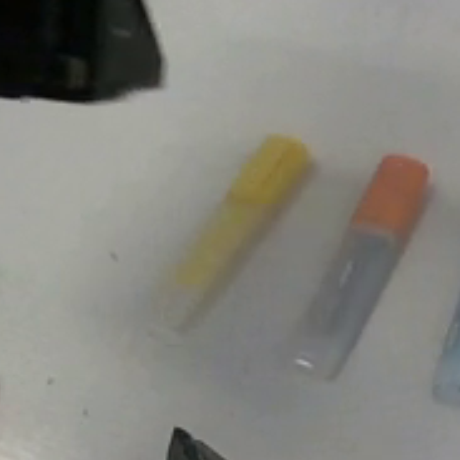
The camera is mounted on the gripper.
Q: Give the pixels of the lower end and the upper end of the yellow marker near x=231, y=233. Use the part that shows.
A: x=169, y=323 and x=295, y=138
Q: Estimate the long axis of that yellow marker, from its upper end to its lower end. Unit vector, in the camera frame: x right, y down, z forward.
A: x=-0.54, y=0.80, z=-0.26
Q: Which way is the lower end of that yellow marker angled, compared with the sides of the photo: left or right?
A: Left.
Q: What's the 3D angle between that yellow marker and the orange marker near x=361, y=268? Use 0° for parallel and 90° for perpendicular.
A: 7°.
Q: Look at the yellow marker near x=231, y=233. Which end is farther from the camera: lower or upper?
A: Upper.
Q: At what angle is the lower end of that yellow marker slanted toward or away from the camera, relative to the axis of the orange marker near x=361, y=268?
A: 4° away.
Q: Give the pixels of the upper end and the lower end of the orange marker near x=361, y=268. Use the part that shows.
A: x=415, y=159 and x=308, y=373
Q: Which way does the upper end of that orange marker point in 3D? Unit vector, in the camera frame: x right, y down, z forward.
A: x=0.43, y=-0.84, z=0.32
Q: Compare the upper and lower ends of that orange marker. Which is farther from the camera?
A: Upper.
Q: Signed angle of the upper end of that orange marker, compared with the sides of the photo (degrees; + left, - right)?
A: -27
